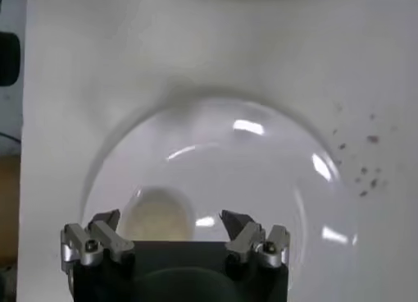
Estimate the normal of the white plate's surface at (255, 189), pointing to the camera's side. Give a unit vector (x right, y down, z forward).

[0.19, 0.00, -0.98]

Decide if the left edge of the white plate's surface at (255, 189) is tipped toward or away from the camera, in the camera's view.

toward

